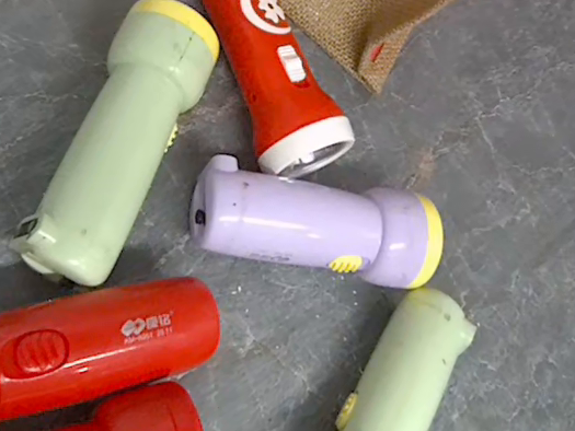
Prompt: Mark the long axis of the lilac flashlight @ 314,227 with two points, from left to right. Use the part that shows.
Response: 190,204 and 441,251

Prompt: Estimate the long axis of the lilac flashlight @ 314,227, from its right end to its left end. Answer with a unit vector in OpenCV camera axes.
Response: (-0.89, -0.16, -0.44)

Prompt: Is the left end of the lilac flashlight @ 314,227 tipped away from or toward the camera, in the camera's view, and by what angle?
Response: 29° toward

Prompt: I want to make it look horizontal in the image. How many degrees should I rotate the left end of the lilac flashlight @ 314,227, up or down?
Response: Turn it 10° down

